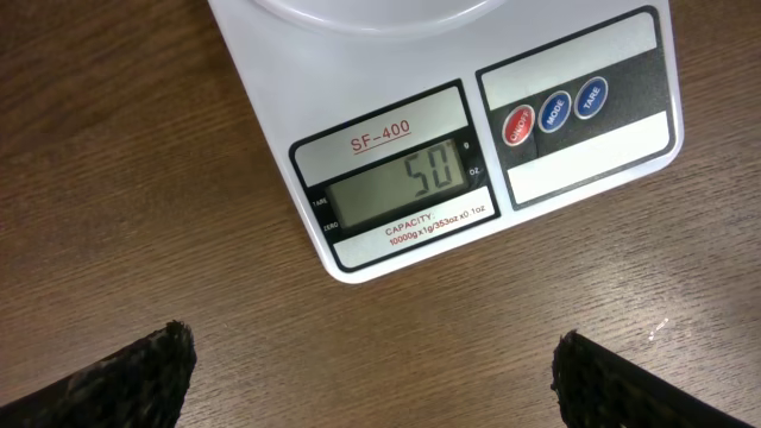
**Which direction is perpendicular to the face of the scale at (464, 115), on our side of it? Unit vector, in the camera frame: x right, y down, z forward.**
(0.06, 0.26, -0.96)

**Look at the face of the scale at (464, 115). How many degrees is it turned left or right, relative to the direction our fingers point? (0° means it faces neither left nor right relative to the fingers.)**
4° right.

